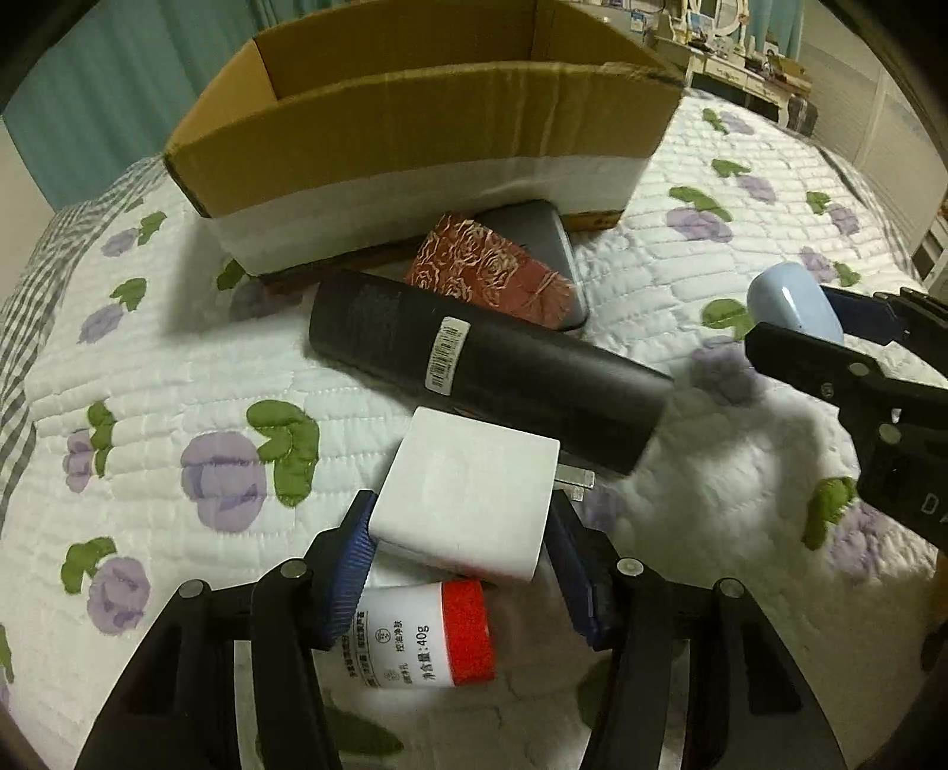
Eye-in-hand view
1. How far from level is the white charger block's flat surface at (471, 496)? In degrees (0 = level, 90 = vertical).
12 deg
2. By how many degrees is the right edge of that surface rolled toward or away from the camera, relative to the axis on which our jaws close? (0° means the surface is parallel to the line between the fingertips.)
toward by 1 deg
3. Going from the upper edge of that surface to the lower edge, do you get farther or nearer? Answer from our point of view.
nearer
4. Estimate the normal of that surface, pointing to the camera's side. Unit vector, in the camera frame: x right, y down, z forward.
[0.02, -0.61, -0.79]
